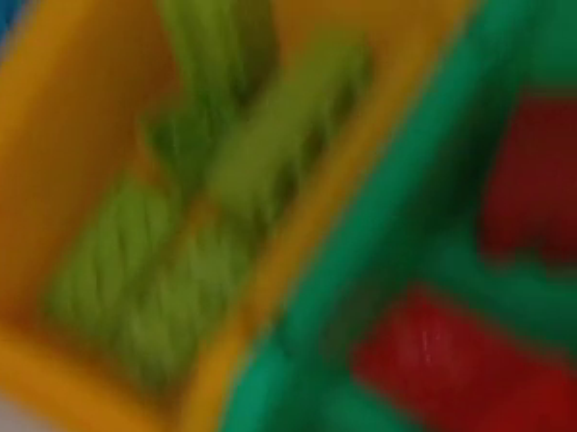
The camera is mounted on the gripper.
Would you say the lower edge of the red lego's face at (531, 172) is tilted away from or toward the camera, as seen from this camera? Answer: toward
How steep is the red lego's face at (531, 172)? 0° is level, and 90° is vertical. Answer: 4°
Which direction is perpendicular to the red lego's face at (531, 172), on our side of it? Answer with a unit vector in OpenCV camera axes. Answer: x=-0.20, y=-0.44, z=-0.88
